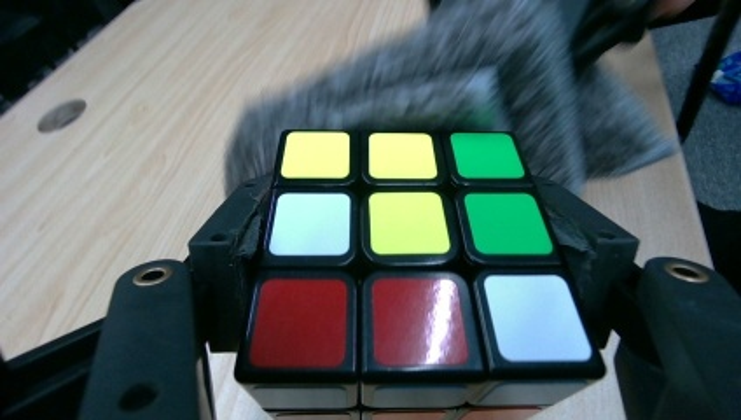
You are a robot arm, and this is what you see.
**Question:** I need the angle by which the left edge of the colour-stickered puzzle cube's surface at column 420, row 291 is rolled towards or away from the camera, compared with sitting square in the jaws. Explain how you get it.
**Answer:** Normal (right, down, forward): [0.00, -0.63, -0.78]
Line between the fingertips: [1.00, 0.00, 0.00]
Result: 0°

